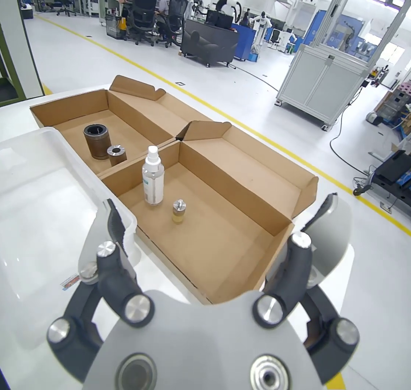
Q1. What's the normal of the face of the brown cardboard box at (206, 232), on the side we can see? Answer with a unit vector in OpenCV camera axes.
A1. (0.17, -0.59, -0.79)

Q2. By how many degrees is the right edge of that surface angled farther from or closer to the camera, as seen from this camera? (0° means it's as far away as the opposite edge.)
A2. 11 deg farther.

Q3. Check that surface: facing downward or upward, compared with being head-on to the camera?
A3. Up.

